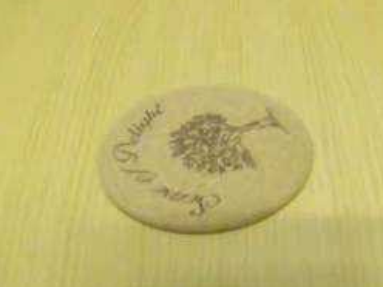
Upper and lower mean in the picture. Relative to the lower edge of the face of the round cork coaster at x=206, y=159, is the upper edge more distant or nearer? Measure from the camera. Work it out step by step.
Normal (right, down, forward): x=-0.12, y=-0.67, z=-0.73
Result: More distant
